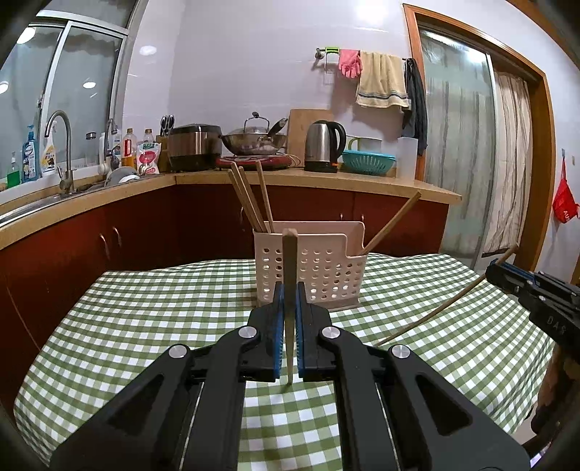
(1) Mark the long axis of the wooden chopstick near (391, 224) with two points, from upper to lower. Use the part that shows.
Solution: (419, 192) and (361, 255)
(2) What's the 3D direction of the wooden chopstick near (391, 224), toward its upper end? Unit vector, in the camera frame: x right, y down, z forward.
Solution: x=0.51, y=-0.69, z=-0.52
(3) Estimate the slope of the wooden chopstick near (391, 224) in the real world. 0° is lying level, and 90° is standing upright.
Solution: 57°
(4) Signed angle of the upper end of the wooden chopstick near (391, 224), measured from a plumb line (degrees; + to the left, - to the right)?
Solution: -33
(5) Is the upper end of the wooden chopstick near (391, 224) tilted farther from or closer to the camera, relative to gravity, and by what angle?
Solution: 0°
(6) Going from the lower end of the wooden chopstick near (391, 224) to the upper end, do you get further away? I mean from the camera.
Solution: No
